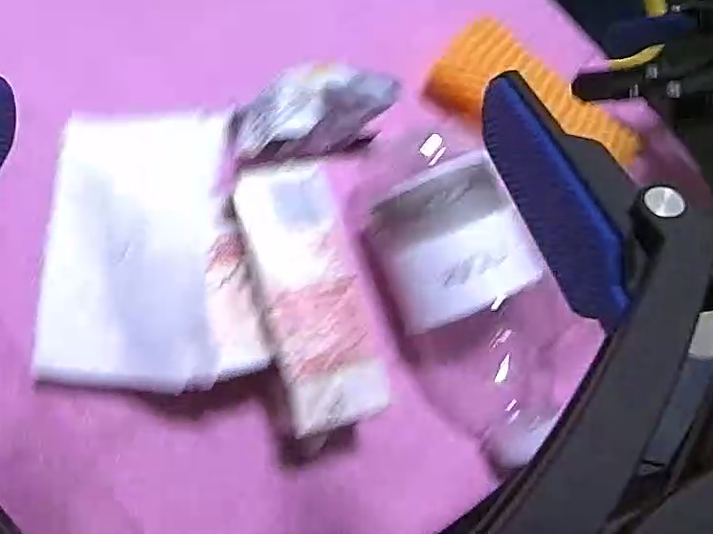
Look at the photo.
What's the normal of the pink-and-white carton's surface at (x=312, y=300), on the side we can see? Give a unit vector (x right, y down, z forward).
x=0.28, y=-0.25, z=-0.93

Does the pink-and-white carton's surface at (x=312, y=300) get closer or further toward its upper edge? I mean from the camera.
further

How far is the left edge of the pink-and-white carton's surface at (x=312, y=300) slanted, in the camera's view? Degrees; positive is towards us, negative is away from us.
13

